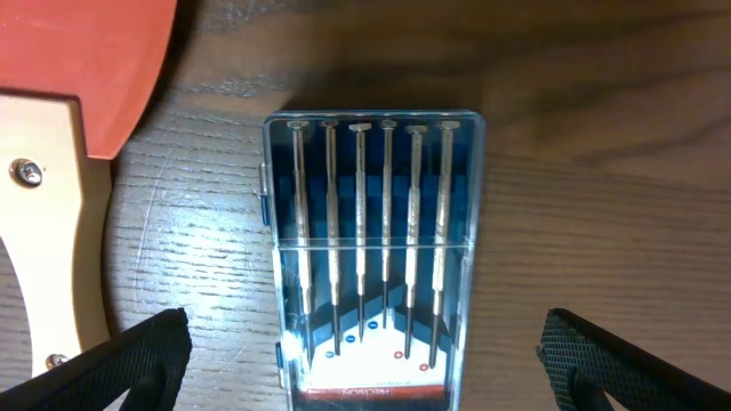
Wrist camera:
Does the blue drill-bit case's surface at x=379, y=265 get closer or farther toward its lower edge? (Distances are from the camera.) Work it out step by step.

Normal (right, down, forward): x=0.04, y=0.35, z=-0.94
Result: farther

